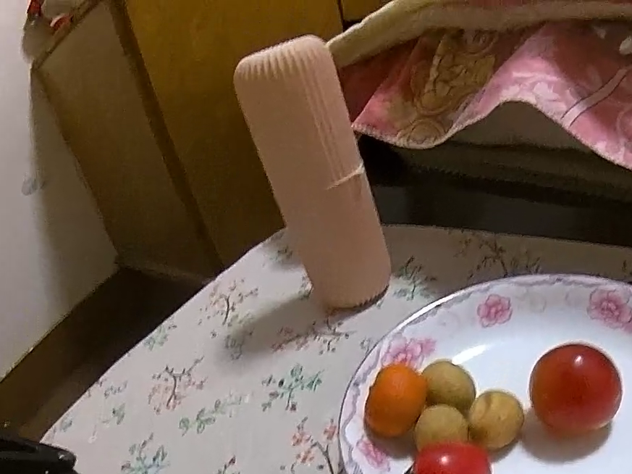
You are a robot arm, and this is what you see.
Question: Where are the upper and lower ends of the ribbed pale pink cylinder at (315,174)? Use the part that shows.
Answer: (273,45) and (361,305)

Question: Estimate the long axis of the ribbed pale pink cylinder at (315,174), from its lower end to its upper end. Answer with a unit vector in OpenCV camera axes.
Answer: (-0.33, -0.85, -0.41)

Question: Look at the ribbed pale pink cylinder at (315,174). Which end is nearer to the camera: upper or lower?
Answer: upper

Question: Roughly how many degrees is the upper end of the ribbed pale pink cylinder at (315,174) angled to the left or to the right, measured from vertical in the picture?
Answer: 19 degrees left

